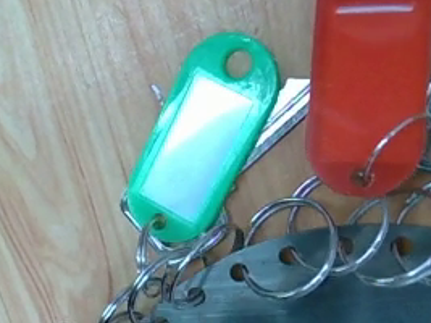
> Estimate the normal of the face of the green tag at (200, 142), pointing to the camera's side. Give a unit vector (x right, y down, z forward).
[-0.19, 0.04, -0.98]
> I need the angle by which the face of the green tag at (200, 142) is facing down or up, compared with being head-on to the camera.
1 degree down
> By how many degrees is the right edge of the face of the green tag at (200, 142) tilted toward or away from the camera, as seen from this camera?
12 degrees toward
